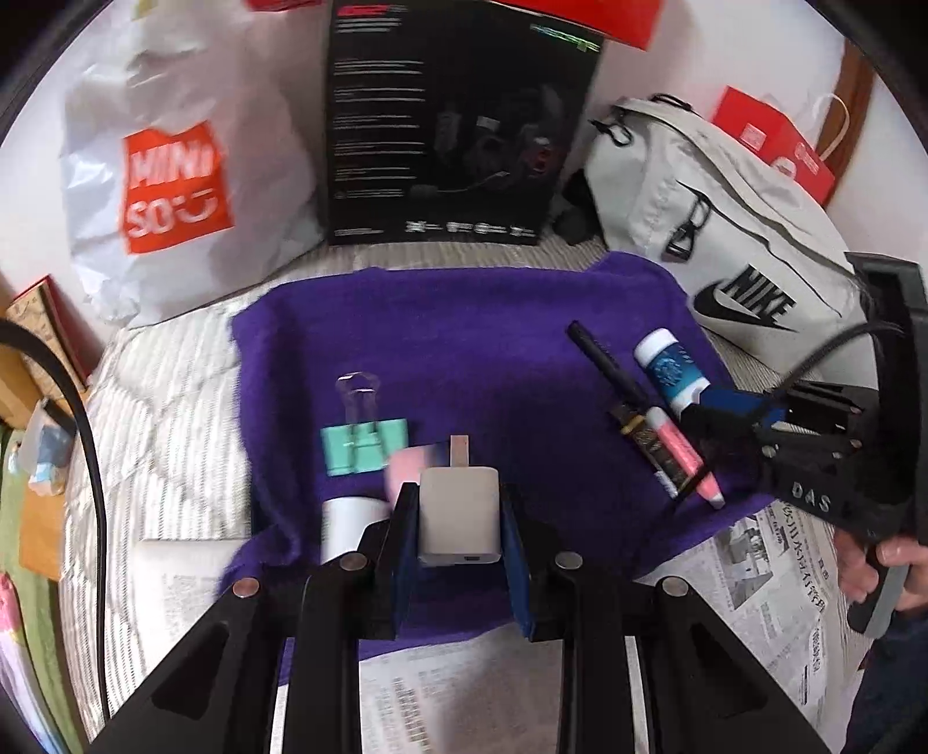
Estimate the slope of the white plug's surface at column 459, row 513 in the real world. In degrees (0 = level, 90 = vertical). 11°
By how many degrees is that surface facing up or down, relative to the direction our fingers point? up by 40°
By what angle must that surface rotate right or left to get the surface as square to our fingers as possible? turn it right by 4°
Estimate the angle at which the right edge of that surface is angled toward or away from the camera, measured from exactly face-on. toward the camera by 3°
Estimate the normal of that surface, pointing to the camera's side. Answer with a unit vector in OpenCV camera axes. [-0.03, -0.48, -0.88]
